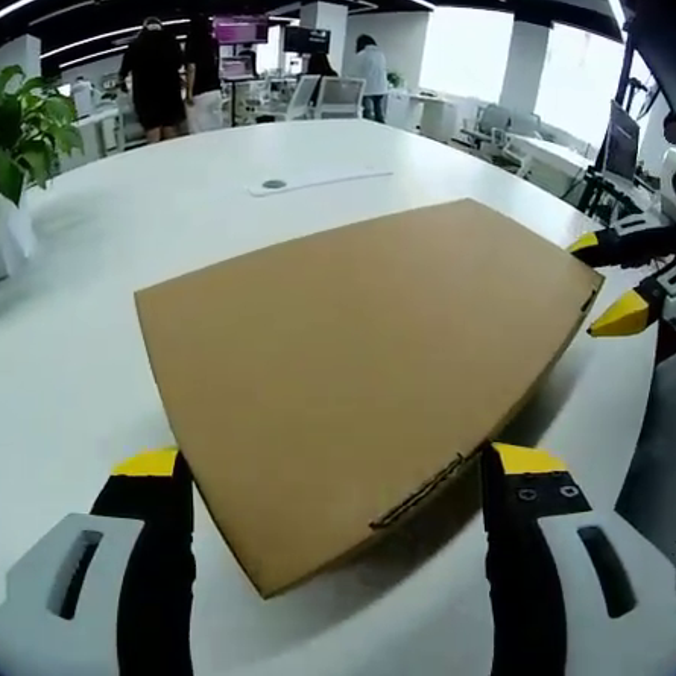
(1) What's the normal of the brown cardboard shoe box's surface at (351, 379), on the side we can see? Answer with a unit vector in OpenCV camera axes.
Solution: [0.09, -0.66, -0.75]
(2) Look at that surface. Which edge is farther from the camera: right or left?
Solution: Right
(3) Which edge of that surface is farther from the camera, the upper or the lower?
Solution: Upper
